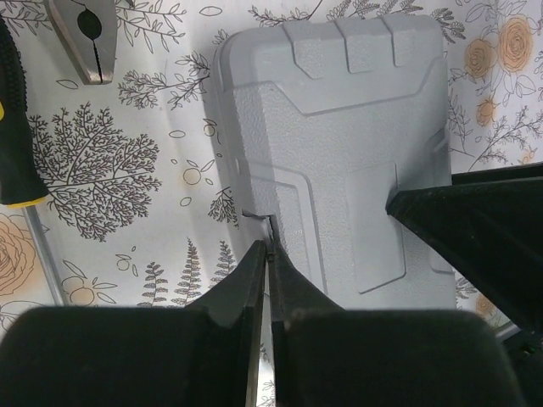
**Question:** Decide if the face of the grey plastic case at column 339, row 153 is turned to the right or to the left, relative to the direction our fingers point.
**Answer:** right

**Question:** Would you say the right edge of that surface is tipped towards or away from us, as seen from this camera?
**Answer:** away

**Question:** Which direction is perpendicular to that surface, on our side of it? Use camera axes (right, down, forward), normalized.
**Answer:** (0.37, 0.16, -0.91)

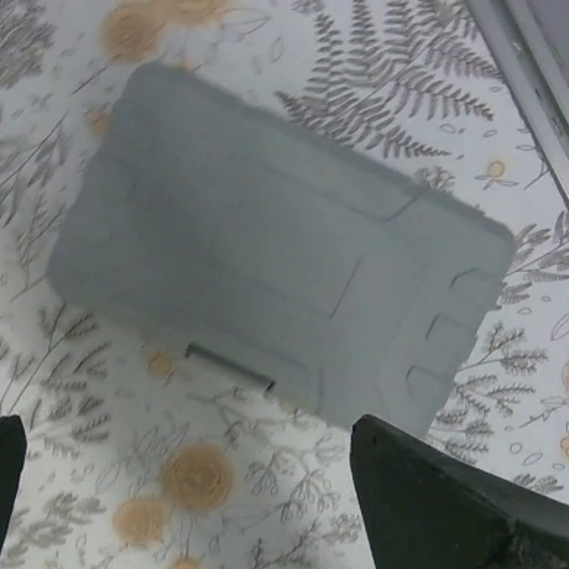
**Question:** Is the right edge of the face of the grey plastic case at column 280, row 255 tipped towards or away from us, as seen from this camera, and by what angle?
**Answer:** away by 8 degrees

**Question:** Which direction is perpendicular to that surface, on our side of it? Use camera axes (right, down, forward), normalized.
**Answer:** (0.14, -0.04, -0.99)

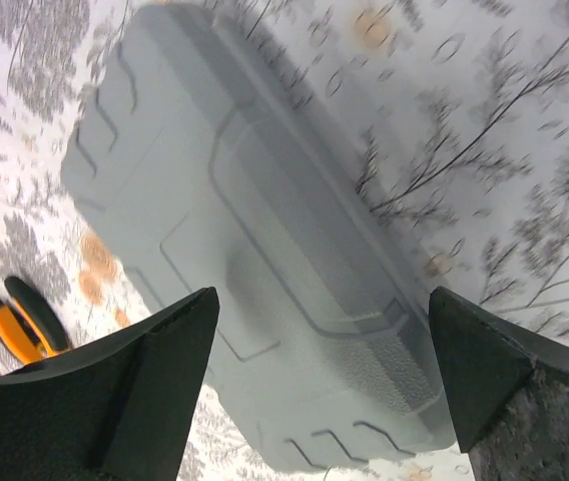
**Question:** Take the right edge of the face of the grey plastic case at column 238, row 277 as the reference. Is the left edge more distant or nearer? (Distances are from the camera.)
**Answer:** more distant

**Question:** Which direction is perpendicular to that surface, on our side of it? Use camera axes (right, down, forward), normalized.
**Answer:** (-0.55, 0.33, -0.77)

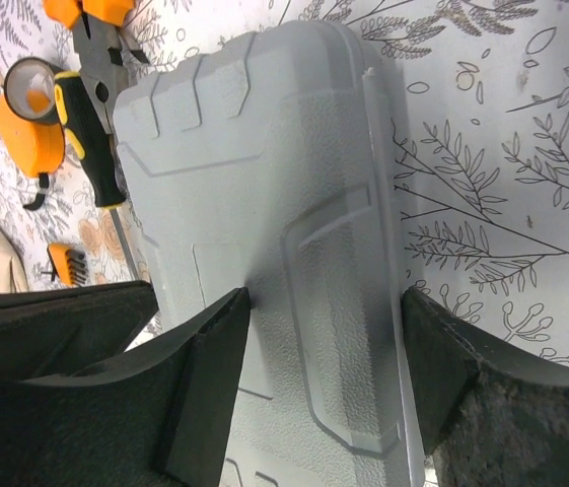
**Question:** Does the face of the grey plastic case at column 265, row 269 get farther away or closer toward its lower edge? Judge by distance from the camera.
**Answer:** farther away

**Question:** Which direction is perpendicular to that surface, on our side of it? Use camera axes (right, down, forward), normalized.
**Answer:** (-0.63, 0.25, -0.74)

